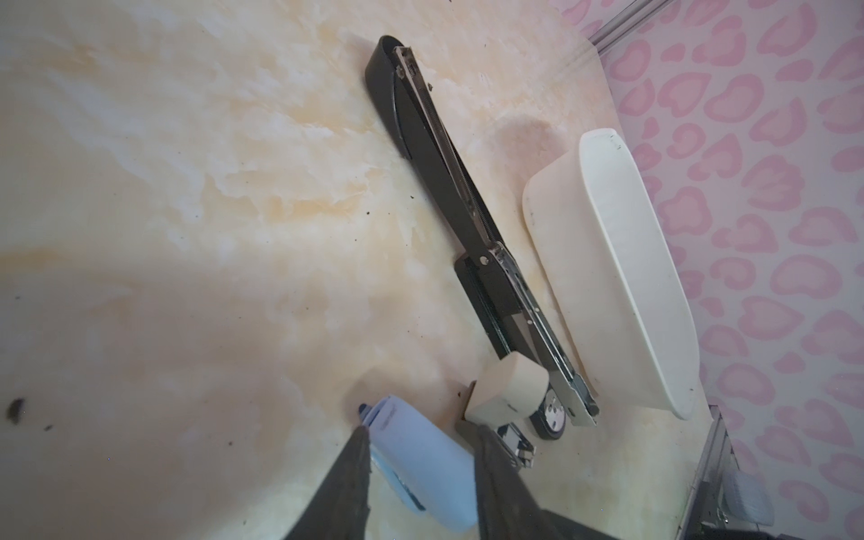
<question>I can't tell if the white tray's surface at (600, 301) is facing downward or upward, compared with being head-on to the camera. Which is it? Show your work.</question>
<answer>Normal (right, down, forward): [-0.76, 0.37, -0.53]
Result: down</answer>
